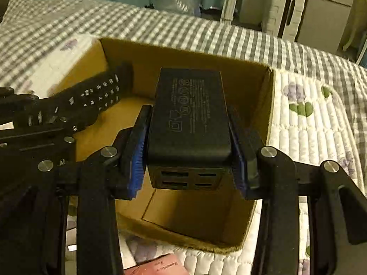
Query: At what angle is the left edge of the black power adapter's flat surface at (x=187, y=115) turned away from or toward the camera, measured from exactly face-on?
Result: 3 deg toward.
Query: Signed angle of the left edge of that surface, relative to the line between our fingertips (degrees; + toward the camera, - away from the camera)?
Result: 2
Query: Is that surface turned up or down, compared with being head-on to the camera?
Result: Up.
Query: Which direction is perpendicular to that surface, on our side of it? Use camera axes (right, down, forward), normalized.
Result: x=0.02, y=-0.61, z=-0.79
